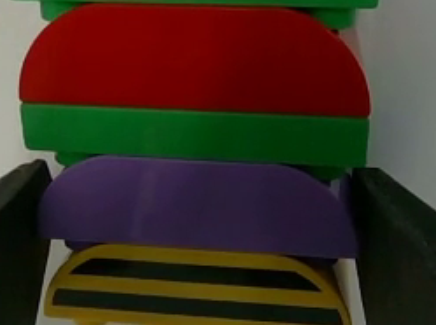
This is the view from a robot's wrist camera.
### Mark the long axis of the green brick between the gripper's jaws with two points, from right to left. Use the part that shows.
[368, 142] and [20, 128]

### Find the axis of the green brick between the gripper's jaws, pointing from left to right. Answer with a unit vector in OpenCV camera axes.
x=0.99, y=0.05, z=-0.12

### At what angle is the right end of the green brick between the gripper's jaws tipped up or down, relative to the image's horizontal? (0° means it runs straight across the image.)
down by 2°

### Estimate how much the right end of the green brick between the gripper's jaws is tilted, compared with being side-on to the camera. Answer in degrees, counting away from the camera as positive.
-9

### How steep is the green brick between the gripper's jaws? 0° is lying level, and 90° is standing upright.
2°

